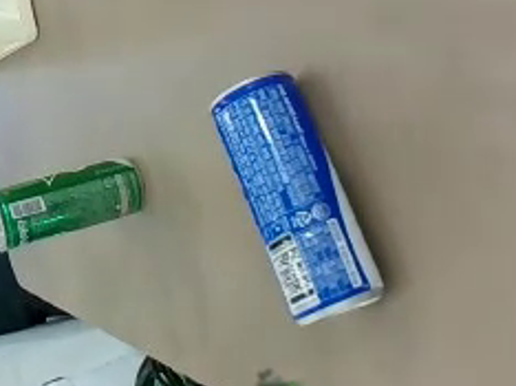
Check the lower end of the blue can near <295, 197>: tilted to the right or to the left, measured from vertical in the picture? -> right
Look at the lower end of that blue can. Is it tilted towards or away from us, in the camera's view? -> towards
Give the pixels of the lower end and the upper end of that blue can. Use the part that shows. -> <341, 314> and <246, 81>
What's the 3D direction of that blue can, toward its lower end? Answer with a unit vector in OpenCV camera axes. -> [0.37, 0.91, -0.20]
